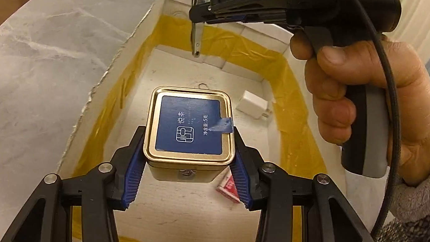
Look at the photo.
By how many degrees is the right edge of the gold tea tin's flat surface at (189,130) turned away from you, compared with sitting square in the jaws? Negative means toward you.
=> 3
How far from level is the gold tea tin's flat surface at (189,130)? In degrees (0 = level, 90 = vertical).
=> 11 deg
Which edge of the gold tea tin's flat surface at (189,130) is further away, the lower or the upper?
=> Upper
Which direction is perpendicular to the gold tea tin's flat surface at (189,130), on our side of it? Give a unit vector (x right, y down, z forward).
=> x=0.19, y=-0.45, z=-0.87
